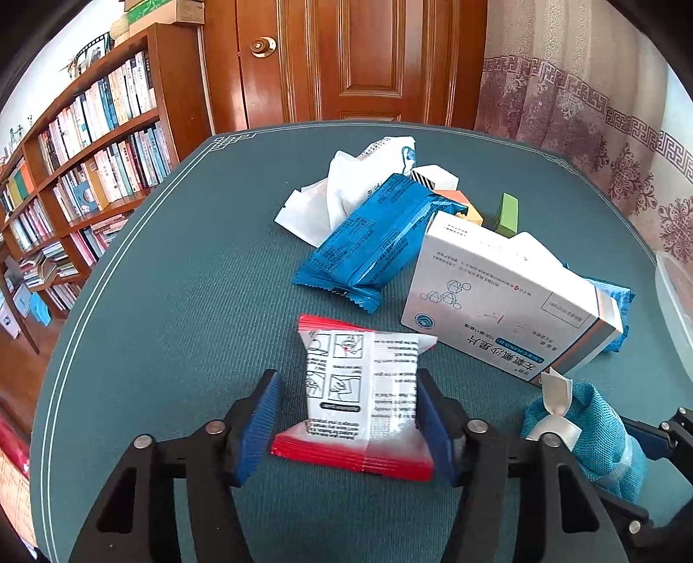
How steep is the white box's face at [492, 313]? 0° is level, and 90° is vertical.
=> 88°.
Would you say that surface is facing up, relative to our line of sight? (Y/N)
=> N
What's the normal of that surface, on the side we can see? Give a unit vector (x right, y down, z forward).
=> [-0.51, 0.62, -0.59]
